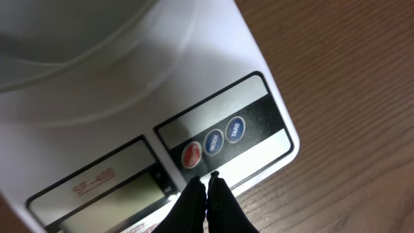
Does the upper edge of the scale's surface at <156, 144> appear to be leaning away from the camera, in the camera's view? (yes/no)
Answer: No
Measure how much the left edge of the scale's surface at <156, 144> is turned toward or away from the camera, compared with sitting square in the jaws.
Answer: 11° toward
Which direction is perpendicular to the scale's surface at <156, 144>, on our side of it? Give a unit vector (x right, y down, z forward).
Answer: (0.19, 0.12, -0.98)
